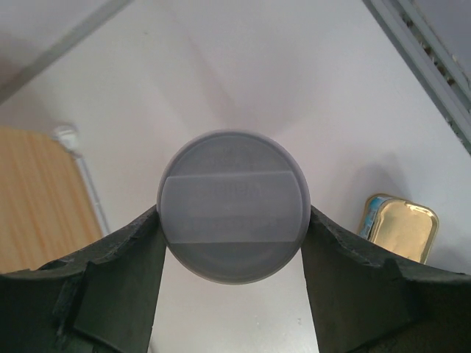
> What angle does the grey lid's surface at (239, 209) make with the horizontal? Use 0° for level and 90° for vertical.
11 degrees.
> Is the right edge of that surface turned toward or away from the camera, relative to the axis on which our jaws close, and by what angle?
3 degrees toward.
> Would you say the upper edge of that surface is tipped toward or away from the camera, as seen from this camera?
Toward.
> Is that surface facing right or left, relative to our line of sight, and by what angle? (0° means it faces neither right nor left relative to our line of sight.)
2 degrees left.
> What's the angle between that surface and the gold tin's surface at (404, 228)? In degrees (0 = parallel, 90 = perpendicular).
11 degrees.
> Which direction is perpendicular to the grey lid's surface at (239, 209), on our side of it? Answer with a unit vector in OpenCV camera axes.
x=-0.06, y=0.08, z=-1.00
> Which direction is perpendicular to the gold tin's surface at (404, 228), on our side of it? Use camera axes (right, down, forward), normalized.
x=-0.22, y=-0.02, z=-0.98
